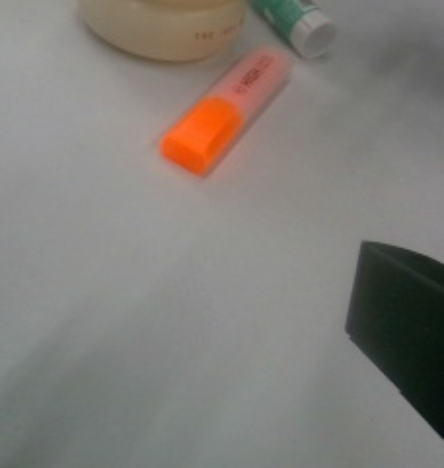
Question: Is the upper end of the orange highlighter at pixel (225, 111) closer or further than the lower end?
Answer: Further

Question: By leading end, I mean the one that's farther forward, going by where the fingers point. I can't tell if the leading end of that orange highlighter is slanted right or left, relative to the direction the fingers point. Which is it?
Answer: Right

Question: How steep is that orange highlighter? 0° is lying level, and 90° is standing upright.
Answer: 1°

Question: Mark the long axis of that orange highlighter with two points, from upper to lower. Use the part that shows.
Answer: (282, 51) and (175, 165)

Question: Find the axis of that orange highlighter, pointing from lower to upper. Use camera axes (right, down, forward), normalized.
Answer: x=0.43, y=-0.62, z=0.66

